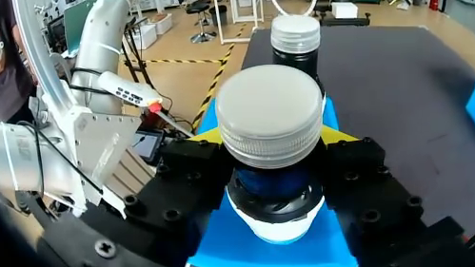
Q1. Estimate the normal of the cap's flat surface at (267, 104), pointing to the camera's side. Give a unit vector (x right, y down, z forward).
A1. (-0.17, -0.49, -0.86)

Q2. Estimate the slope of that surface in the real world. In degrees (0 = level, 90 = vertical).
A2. 9 deg

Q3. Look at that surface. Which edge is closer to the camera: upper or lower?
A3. the lower edge

